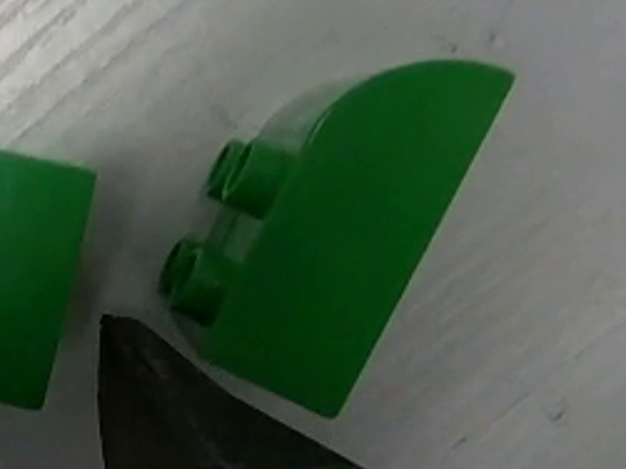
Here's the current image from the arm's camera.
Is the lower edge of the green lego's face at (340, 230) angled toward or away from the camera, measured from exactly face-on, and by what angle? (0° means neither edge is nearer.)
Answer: away from the camera by 5°
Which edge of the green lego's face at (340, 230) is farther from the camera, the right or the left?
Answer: the right edge
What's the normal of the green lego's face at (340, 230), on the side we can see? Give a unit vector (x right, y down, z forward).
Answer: [0.23, 0.09, -0.97]
